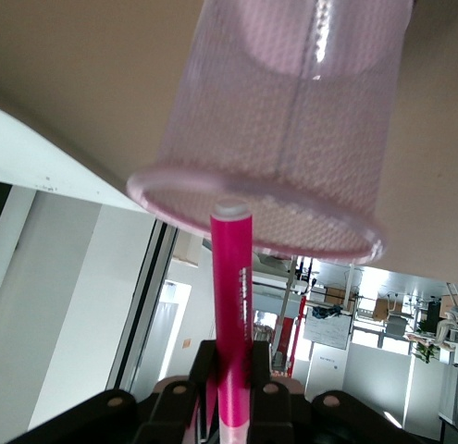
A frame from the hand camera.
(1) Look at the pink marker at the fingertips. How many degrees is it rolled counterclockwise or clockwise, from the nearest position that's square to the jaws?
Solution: 2° CW.
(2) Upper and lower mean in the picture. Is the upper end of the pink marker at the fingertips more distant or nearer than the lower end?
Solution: Nearer.
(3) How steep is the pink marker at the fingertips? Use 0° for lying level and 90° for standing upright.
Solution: 59°.
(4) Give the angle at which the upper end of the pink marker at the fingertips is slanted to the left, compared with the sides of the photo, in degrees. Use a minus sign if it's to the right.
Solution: 0
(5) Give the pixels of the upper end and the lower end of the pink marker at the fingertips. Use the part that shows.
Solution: (232, 200) and (232, 443)
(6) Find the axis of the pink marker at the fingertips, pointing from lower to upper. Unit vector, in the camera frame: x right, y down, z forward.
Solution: (0.00, -0.95, -0.31)
